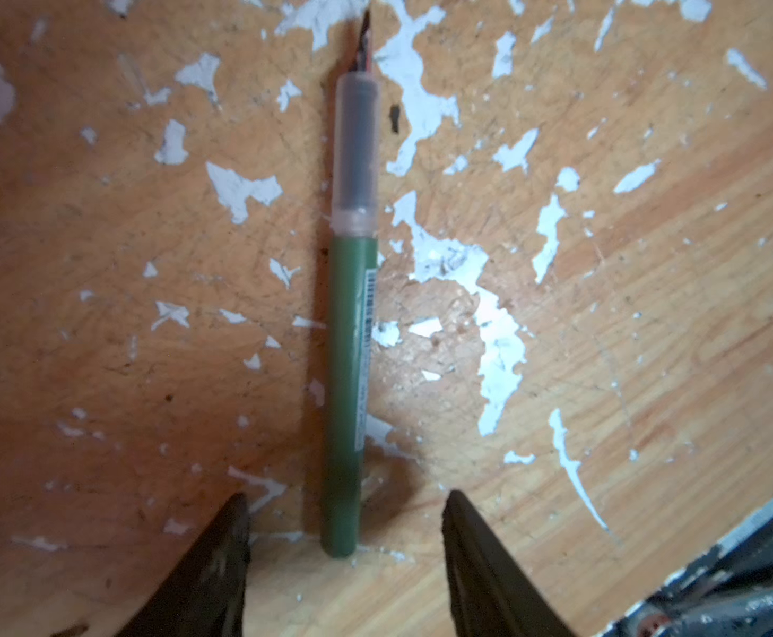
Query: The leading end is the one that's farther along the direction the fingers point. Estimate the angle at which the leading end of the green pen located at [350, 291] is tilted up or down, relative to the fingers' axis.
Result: up by 73 degrees
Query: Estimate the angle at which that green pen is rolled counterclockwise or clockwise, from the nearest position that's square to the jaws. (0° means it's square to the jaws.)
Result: clockwise by 2 degrees
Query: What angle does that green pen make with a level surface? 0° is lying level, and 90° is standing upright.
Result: 1 degree
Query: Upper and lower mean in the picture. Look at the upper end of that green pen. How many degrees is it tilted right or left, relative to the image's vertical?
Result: right by 2 degrees
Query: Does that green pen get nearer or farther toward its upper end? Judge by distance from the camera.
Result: nearer
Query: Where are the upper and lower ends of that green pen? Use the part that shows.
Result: [361, 10] and [341, 557]
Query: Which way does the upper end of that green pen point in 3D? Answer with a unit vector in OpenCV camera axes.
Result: x=0.06, y=-0.98, z=-0.19
